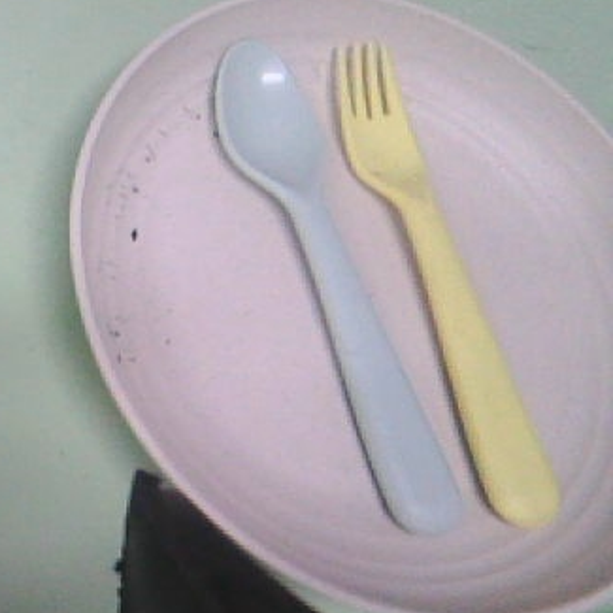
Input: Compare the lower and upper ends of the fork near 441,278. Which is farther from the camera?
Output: the upper end
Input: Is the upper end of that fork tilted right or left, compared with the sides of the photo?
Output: left
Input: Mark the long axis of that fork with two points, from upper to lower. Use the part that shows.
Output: 349,44 and 539,525
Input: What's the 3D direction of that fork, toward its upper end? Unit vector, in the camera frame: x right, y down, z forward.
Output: x=-0.30, y=-0.92, z=0.25
